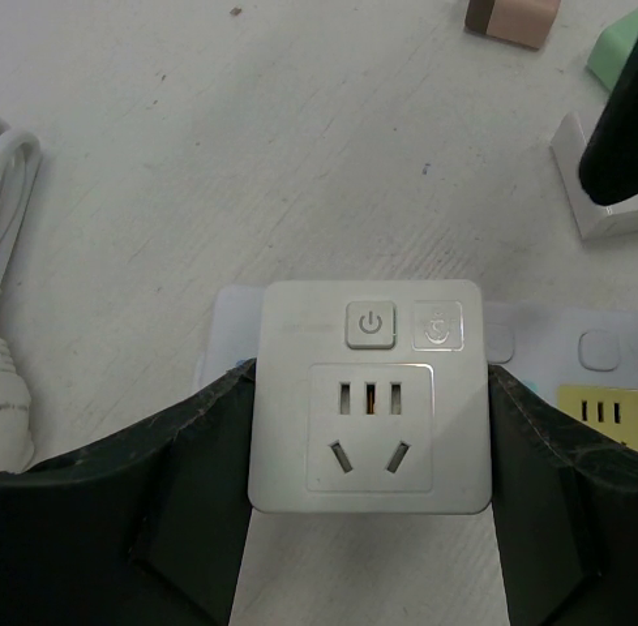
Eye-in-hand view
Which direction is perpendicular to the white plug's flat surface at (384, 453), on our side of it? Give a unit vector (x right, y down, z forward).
[-0.16, -0.27, -0.95]
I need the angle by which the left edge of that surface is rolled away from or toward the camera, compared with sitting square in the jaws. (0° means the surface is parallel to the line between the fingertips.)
1° away
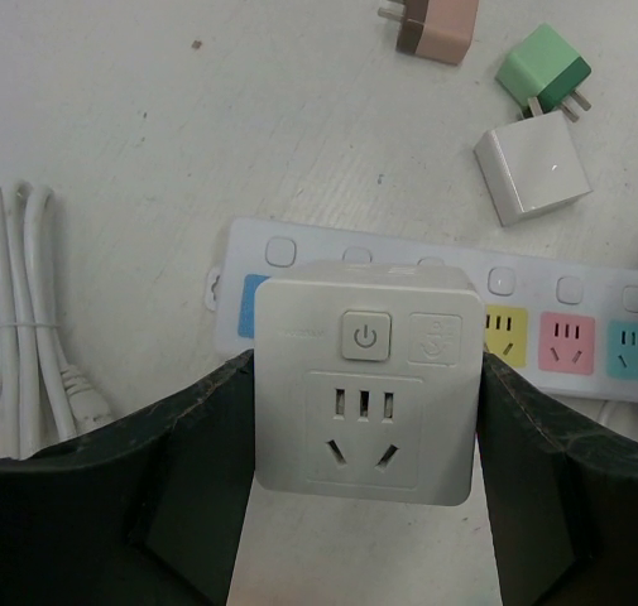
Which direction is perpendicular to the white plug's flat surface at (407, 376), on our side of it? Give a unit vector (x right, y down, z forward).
[-0.21, 0.09, -0.97]
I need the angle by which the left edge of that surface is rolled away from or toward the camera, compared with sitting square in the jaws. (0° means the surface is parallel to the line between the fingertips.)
4° away
